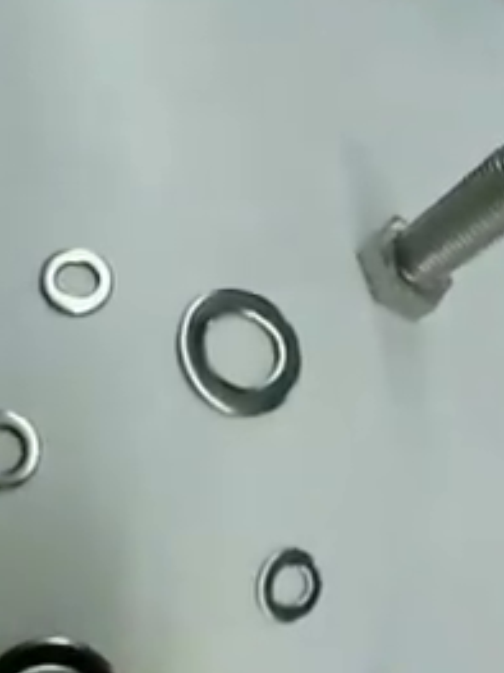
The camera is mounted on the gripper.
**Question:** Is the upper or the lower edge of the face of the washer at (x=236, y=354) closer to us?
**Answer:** lower

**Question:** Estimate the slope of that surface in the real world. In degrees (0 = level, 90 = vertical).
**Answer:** 0°

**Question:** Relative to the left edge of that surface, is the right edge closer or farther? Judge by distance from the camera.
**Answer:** farther

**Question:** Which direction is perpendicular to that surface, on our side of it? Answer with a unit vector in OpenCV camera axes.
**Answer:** (0.39, -0.35, -0.85)

